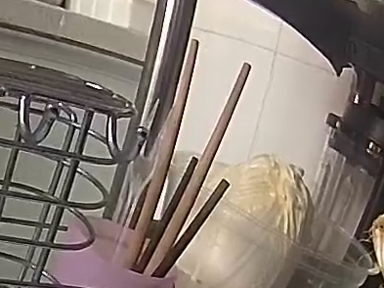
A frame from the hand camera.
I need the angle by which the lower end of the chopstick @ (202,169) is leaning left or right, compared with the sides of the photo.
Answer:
left by 25°
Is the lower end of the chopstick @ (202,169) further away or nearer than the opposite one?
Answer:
nearer
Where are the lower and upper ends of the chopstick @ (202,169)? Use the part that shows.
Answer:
(149,273) and (248,63)
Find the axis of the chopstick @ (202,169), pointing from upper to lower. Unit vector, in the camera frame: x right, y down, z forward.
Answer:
(-0.45, 0.84, -0.31)
